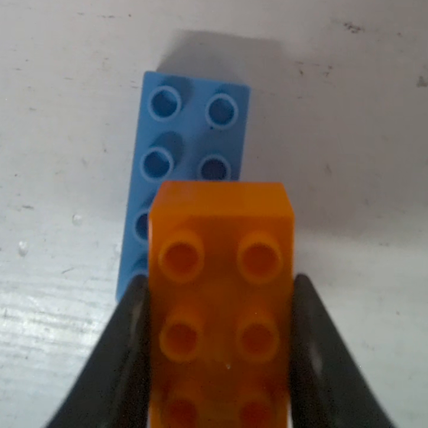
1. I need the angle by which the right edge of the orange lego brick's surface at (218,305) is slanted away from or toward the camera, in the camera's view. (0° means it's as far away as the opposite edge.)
2 degrees away
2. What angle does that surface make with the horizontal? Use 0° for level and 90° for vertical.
4 degrees
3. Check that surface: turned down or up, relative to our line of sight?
down
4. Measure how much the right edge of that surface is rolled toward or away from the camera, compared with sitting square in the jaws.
2 degrees away
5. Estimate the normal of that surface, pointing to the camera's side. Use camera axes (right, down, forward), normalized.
(0.01, 0.26, -0.97)
